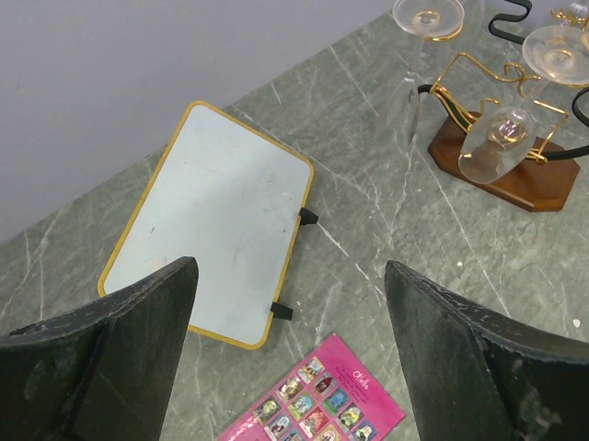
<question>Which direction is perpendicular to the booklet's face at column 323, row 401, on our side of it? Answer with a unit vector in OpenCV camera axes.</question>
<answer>x=-0.05, y=-0.44, z=-0.90</answer>
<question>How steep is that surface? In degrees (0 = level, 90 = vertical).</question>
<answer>1 degree.</answer>
